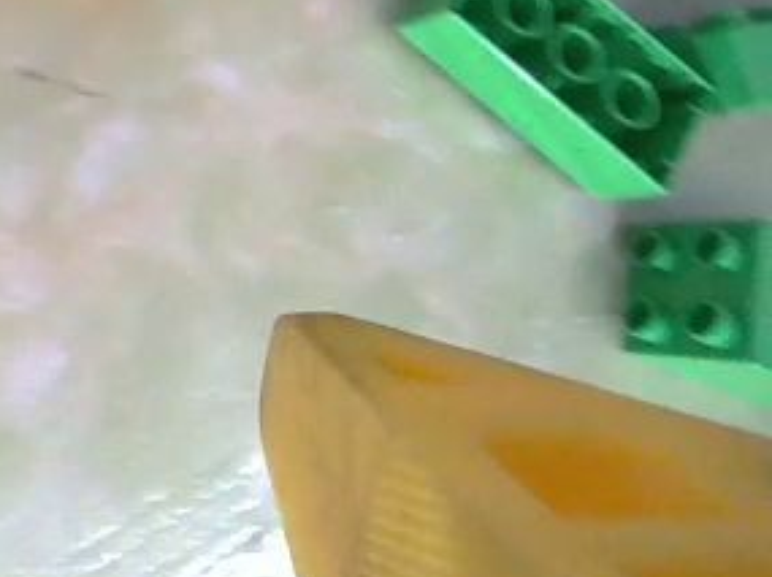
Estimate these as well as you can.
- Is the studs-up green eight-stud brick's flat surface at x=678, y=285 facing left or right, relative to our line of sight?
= Left
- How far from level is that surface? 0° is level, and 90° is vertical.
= 87°
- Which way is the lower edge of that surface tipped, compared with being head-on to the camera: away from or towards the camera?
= Towards
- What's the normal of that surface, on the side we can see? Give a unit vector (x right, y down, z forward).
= x=-0.76, y=-0.27, z=-0.59
